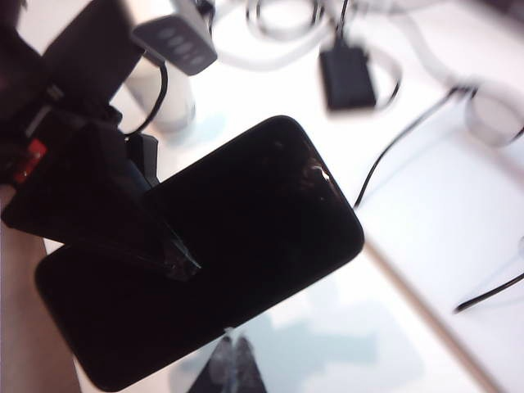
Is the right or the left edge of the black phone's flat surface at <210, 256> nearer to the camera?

The right edge

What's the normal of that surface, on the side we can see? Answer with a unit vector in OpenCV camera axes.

(-0.15, 0.00, -0.99)

